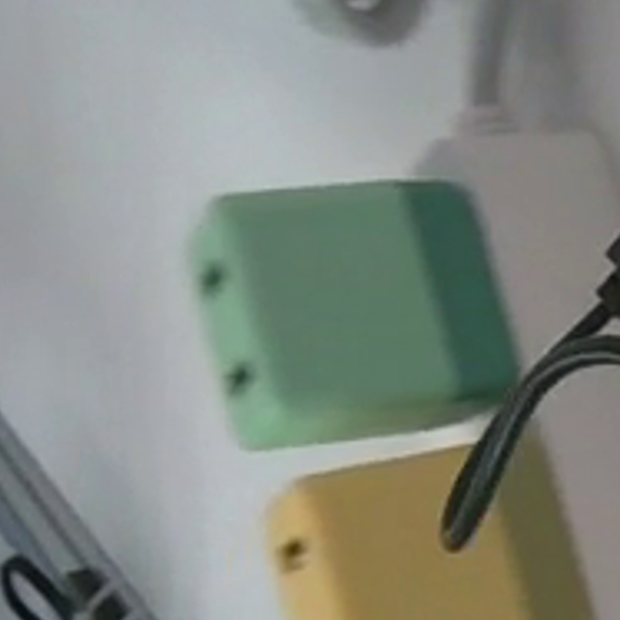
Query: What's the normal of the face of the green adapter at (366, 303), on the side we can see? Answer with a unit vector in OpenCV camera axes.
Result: x=0.28, y=-0.36, z=-0.89
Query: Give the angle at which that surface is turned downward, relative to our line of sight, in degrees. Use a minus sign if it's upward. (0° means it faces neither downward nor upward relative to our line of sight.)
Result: -22
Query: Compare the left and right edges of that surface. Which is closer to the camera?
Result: the left edge
